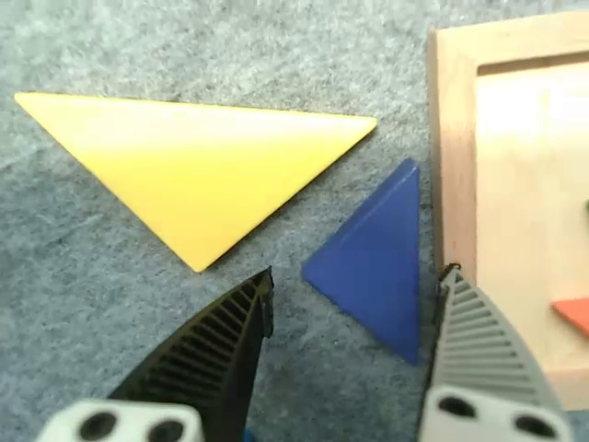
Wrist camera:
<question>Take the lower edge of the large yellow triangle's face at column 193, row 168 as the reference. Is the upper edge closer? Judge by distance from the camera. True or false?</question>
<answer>True</answer>
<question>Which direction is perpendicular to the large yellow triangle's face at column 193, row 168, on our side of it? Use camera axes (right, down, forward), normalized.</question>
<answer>x=-0.01, y=0.35, z=-0.94</answer>
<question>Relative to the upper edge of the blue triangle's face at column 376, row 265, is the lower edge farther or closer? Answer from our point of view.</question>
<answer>Farther</answer>
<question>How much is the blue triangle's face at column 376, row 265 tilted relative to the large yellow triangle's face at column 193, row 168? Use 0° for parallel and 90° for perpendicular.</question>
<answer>3 degrees</answer>
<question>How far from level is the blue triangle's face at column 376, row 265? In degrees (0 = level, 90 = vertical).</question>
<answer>1 degree</answer>
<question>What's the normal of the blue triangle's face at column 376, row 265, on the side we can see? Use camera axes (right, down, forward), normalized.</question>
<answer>x=-0.06, y=0.33, z=-0.94</answer>
